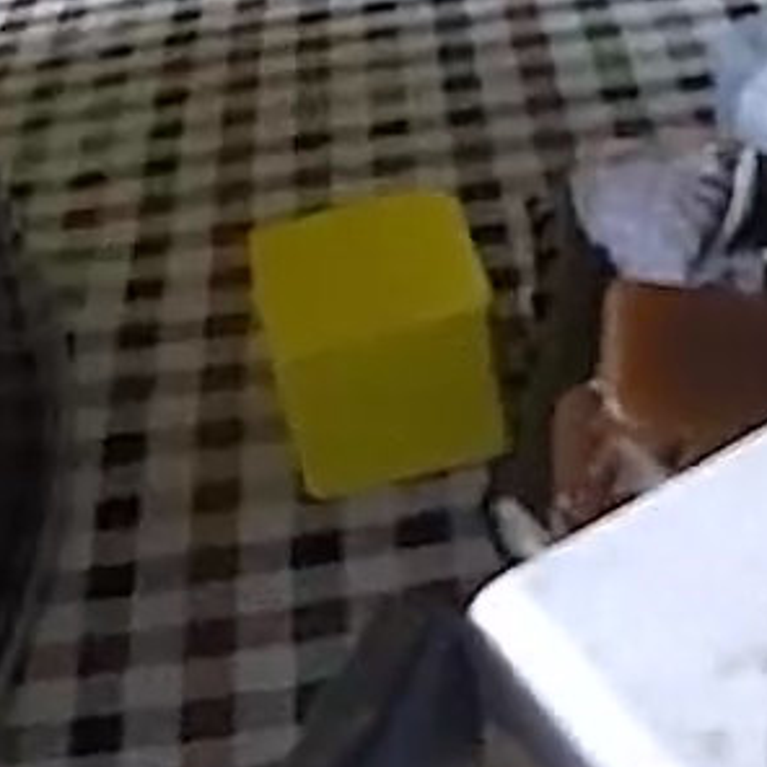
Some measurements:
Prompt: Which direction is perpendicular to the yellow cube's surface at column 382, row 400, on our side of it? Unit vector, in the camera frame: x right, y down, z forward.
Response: [0.09, 0.55, -0.83]

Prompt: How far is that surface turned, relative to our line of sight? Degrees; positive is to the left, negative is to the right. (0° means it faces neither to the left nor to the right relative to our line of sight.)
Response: -6

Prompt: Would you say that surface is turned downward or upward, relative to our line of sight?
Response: Downward.

